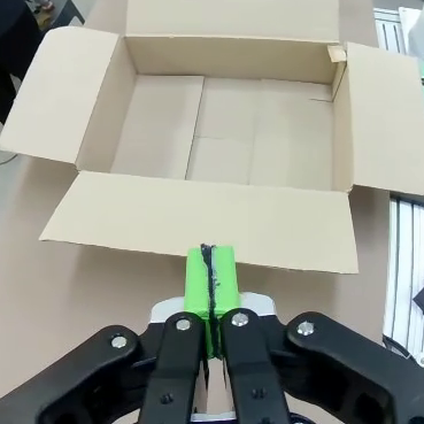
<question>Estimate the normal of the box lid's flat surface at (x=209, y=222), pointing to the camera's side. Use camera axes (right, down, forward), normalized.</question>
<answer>(0.01, -0.78, -0.62)</answer>
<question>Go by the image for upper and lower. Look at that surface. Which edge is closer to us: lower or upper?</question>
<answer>the lower edge</answer>
